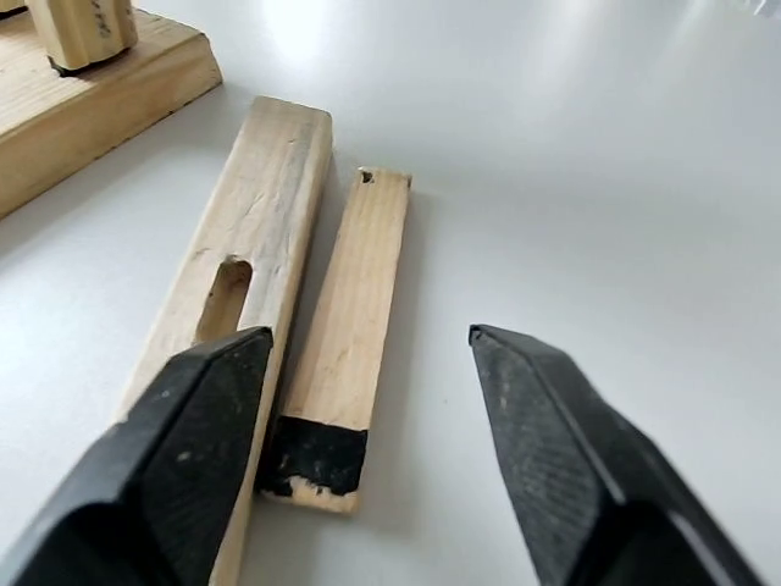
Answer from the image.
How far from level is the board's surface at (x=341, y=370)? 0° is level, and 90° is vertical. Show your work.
Normal (right, down, forward): [0.08, -0.57, -0.82]
Up: [0.08, -0.59, -0.80]
Result: 2 degrees
